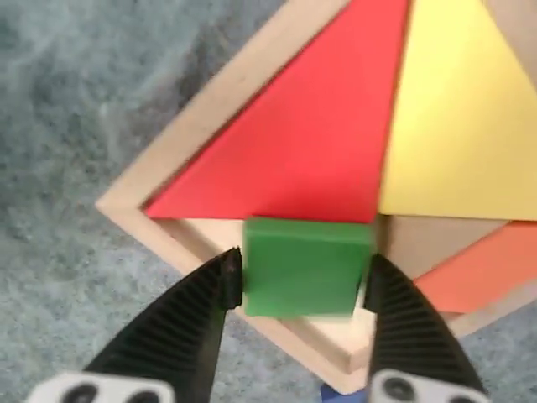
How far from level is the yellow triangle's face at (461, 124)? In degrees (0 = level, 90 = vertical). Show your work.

Normal (right, down, forward): [-0.04, 0.46, -0.88]
Up: [-0.03, 0.49, -0.87]
Result: 2°.

